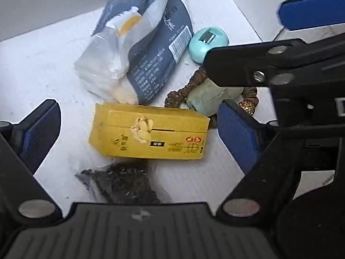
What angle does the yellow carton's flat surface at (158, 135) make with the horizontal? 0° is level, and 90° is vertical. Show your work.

Normal (right, down, forward): (0.25, 0.18, -0.95)
Up: (0.24, -0.26, -0.94)
Result: 25 deg

